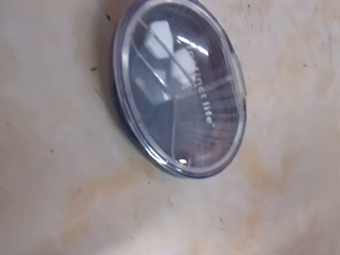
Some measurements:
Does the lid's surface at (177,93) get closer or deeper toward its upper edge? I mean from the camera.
deeper
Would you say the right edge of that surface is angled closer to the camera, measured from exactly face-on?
no
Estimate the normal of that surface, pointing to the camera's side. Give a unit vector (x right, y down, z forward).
[0.56, -0.23, -0.79]
